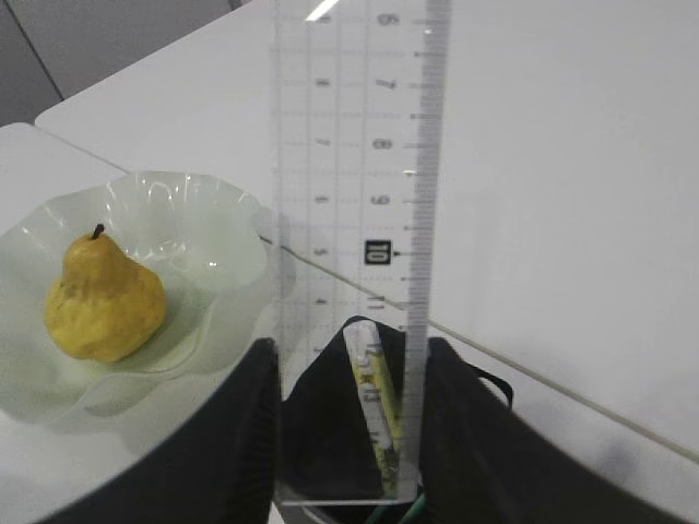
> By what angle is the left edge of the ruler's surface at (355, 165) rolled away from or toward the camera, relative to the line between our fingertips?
Away by 2°
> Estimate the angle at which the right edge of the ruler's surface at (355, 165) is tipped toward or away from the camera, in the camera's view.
0°
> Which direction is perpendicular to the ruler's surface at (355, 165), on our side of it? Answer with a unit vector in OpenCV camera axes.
(-0.01, 0.30, -0.95)
